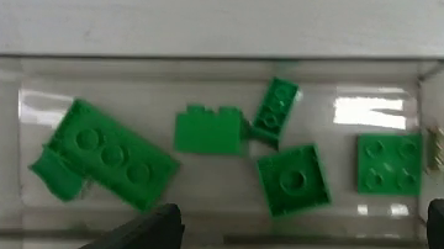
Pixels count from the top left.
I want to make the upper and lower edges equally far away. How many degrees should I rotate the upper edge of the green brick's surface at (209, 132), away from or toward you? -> Turn it 4 deg toward me
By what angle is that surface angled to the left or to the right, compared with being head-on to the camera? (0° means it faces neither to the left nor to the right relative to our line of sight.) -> 16 deg left
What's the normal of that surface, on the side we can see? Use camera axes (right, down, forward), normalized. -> (-0.25, -0.09, -0.96)
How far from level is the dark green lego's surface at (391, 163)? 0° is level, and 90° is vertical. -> 2 deg
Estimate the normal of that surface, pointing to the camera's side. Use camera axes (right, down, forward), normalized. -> (-0.18, -0.03, -0.98)
